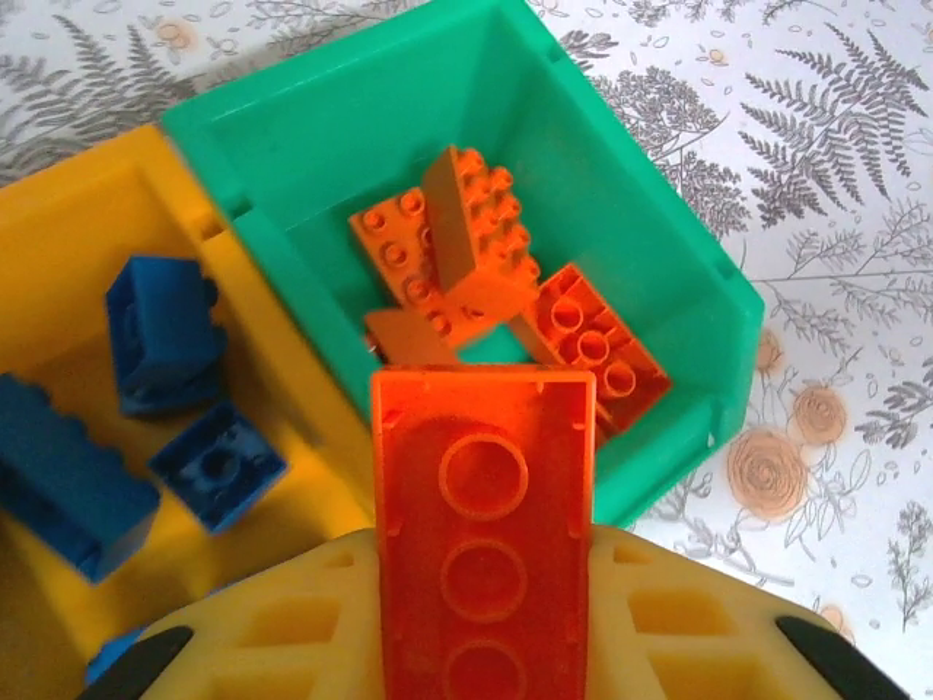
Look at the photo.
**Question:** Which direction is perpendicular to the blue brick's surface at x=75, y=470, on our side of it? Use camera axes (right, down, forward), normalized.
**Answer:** (0.52, -0.55, -0.65)

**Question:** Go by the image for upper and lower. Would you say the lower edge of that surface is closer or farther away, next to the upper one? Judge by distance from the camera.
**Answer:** closer

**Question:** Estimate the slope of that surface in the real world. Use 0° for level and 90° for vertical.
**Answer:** 32°

